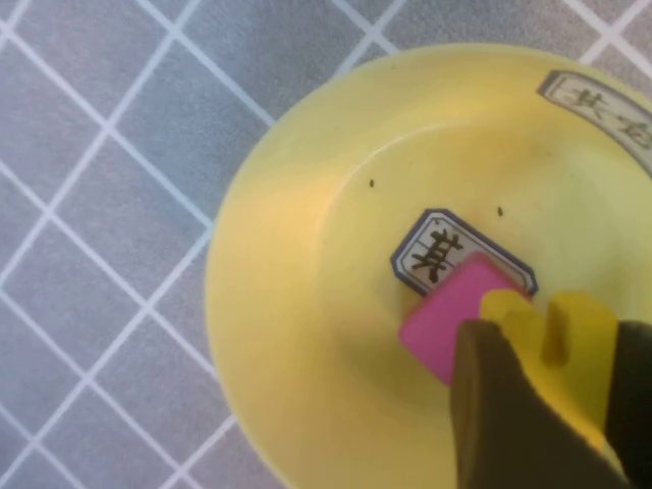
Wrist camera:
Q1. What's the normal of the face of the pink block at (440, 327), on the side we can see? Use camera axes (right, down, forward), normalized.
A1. [-0.34, 0.11, -0.93]

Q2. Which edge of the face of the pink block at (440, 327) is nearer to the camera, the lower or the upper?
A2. Upper.

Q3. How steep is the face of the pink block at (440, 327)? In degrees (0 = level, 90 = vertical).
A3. 5°.

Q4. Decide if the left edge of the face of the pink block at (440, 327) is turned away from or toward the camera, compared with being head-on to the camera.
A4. Away.

